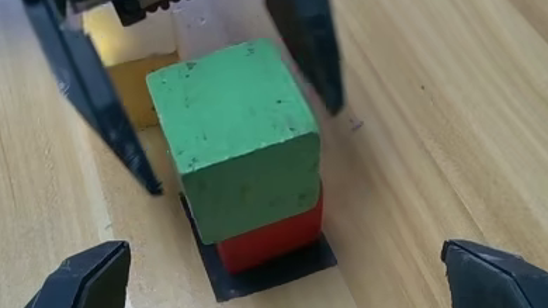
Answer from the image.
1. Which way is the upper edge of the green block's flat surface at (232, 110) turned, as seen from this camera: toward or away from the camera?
Away from the camera.
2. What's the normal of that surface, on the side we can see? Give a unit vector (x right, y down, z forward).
x=-0.03, y=-0.59, z=-0.81
